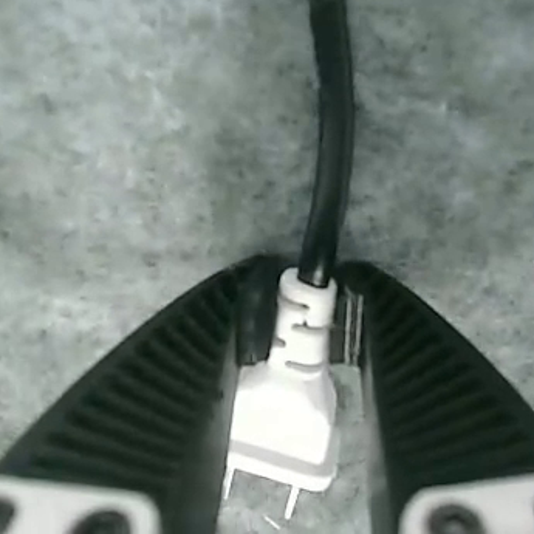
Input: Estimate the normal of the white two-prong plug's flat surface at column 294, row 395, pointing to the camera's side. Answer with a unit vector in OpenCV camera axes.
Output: (-0.17, 0.50, -0.85)
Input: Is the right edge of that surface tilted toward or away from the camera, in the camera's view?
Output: Toward
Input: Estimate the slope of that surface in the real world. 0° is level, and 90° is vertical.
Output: 5 degrees
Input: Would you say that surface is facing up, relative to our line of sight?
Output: No
